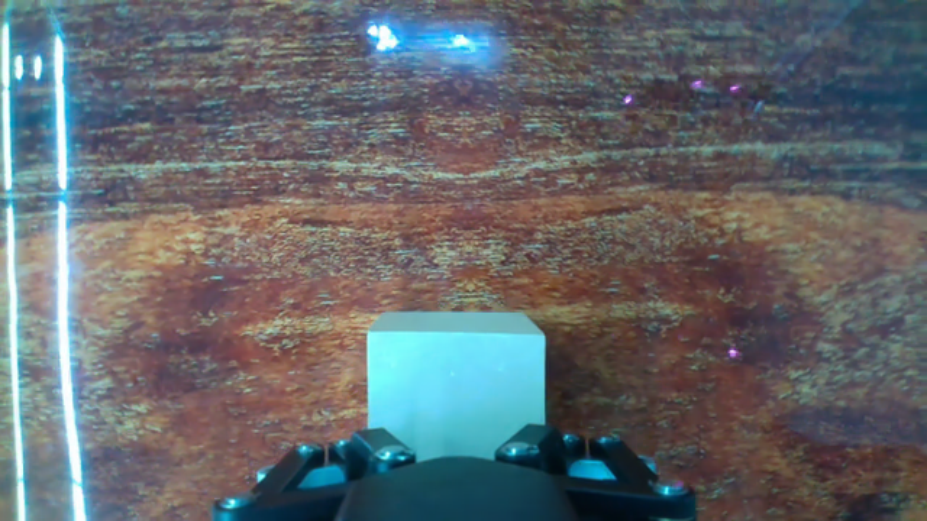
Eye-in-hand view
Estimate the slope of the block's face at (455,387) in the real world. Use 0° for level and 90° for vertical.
5 degrees
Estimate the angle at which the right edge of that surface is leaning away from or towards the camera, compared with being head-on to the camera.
towards by 2 degrees
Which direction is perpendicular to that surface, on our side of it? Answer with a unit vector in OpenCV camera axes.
[-0.03, 0.01, -1.00]
